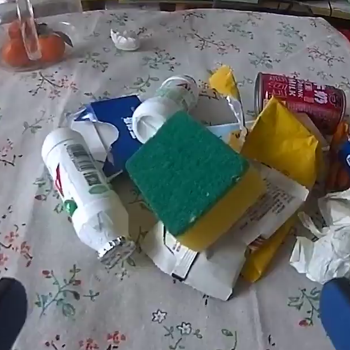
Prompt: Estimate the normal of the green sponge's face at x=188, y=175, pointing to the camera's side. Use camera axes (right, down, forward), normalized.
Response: x=-0.55, y=-0.51, z=-0.67

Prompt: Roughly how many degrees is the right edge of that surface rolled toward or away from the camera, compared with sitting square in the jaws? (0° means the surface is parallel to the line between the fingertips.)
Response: Toward by 34 degrees

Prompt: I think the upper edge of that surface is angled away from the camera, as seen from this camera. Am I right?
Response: Yes

